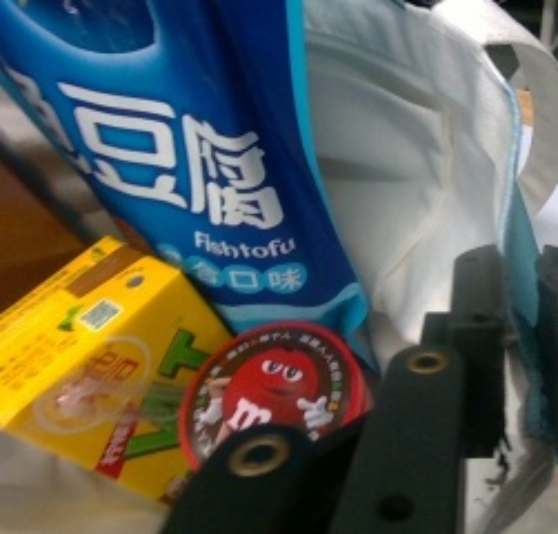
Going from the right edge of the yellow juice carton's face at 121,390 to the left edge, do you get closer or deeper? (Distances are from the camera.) closer
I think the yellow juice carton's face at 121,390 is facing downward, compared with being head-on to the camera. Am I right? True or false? true
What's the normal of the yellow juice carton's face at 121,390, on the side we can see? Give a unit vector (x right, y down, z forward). (0.70, 0.36, -0.62)
